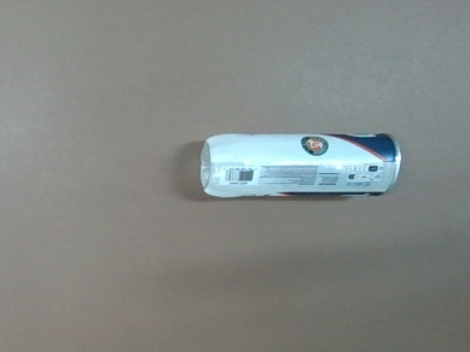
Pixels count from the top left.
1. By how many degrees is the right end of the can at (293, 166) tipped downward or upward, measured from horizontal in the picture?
0 degrees.
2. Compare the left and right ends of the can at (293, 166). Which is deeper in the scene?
Right.
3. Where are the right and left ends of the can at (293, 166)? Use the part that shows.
(401, 166) and (199, 165)
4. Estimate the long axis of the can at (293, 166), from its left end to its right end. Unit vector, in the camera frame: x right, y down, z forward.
x=0.97, y=0.02, z=0.26
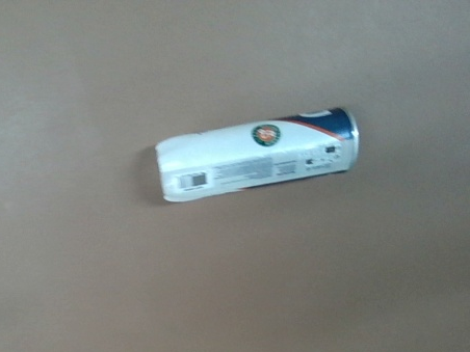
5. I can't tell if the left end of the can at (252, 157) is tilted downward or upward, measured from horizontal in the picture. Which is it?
Down.
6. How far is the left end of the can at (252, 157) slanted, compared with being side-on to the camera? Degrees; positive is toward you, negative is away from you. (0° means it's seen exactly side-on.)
14
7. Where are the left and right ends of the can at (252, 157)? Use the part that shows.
(159, 175) and (358, 136)
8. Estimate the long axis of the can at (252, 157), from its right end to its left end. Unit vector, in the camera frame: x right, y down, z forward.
x=-0.97, y=0.17, z=-0.19
